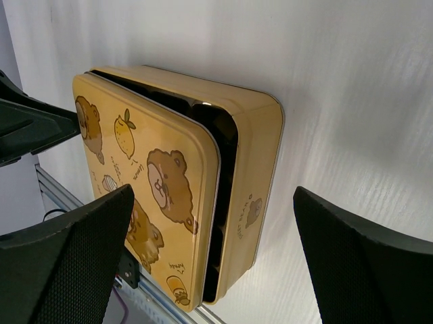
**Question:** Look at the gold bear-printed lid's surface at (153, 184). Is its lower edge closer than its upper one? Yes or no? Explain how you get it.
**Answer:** Normal (right, down, forward): (-0.67, 0.29, -0.68)
Result: No

